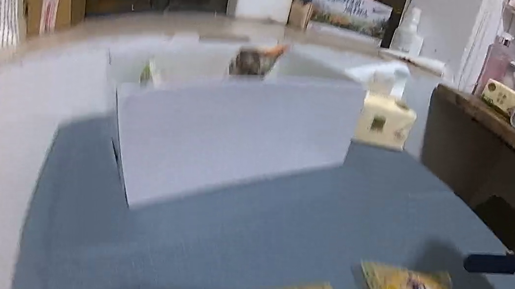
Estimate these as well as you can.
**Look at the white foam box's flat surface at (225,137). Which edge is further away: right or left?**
Right

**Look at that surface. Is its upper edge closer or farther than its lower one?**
Closer

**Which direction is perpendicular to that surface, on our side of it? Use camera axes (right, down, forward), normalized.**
x=0.46, y=0.49, z=-0.74

